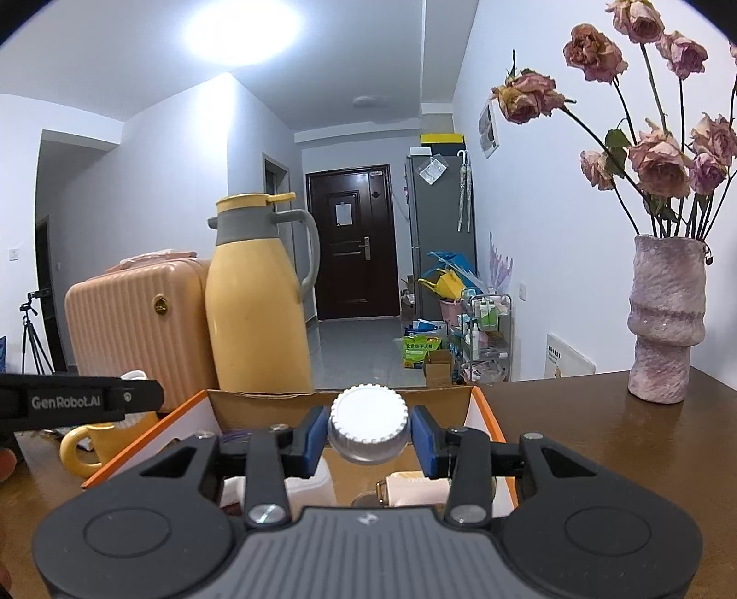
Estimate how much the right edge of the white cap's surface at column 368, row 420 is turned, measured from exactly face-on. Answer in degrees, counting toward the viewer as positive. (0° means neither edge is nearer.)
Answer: -2
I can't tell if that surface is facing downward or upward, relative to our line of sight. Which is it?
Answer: Up.
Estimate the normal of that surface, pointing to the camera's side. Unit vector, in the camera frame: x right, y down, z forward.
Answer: (0.03, -0.88, -0.48)
